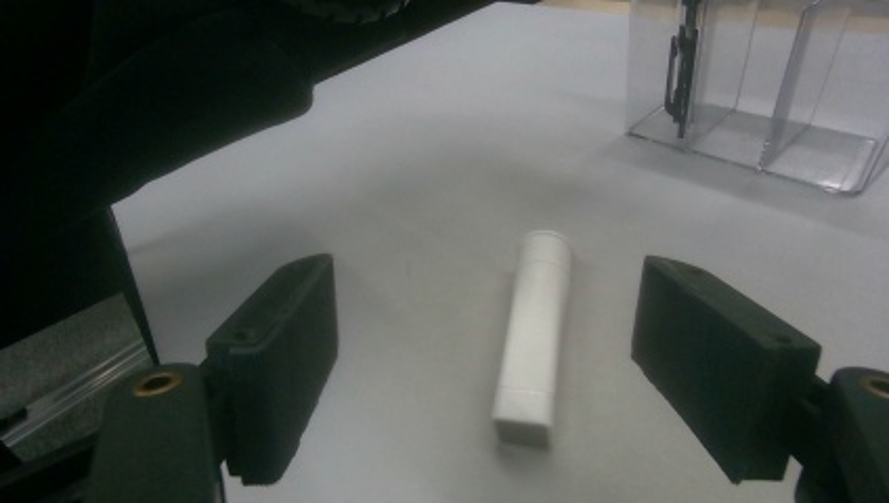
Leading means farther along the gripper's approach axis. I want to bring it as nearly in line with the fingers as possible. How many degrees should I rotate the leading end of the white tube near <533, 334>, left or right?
Turn it left by 16°
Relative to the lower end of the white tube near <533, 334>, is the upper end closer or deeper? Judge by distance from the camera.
Deeper
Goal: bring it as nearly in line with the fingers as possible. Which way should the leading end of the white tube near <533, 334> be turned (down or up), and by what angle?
Turn it down by 28°
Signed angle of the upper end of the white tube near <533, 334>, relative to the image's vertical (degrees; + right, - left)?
8
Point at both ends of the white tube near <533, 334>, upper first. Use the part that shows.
<548, 231> and <517, 444>
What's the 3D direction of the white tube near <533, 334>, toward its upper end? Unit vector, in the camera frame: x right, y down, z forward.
(0.25, -0.69, 0.68)
